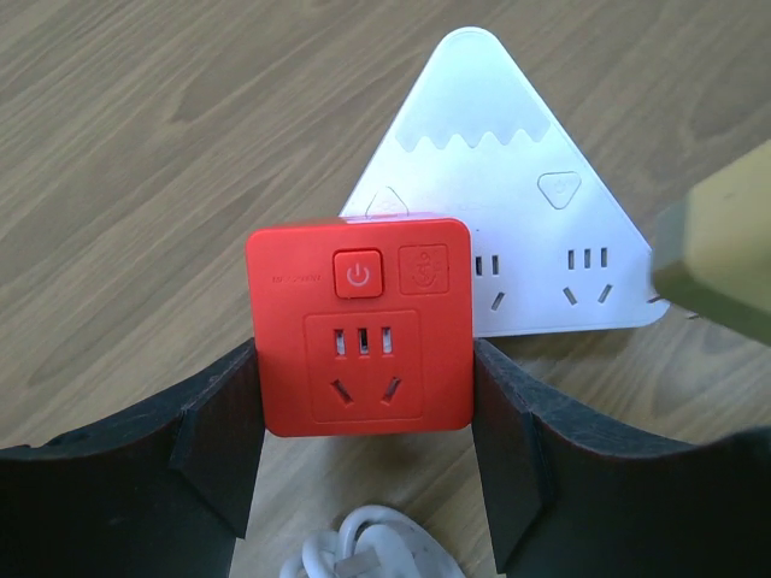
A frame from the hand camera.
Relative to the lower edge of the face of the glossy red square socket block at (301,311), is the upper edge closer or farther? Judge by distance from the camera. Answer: closer
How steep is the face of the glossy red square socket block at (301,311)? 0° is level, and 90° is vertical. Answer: 24 deg
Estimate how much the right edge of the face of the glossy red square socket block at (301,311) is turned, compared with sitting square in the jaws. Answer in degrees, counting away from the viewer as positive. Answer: -1
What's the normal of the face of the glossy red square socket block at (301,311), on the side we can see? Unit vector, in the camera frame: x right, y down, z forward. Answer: (-0.02, 0.11, -0.99)
